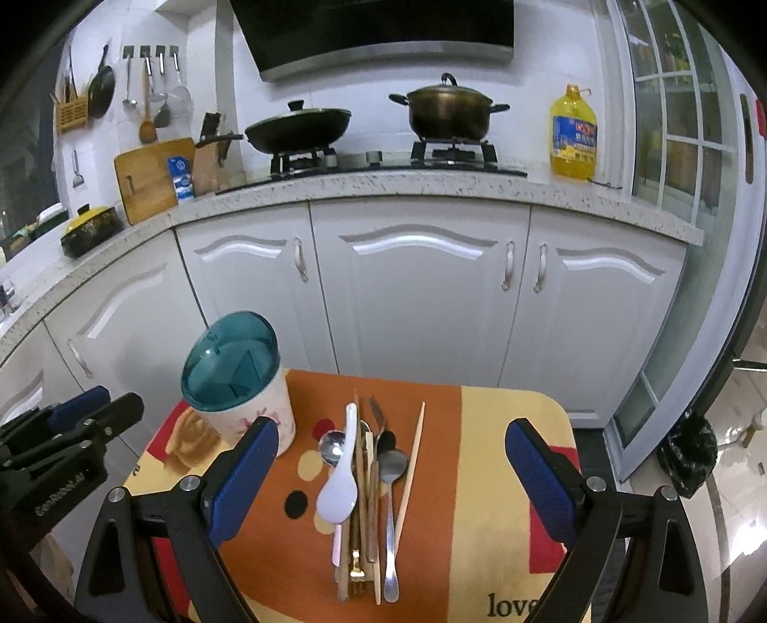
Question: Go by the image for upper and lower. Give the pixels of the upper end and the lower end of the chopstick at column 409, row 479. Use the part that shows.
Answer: column 423, row 402 and column 392, row 554

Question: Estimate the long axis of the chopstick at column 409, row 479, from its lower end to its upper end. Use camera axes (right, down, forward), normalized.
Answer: x=0.22, y=-0.52, z=0.82

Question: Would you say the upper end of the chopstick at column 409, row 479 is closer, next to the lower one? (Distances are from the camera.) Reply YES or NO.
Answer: NO

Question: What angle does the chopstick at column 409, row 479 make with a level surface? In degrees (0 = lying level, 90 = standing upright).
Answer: 0 degrees

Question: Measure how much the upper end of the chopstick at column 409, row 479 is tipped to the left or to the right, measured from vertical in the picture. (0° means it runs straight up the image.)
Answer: right by 12 degrees

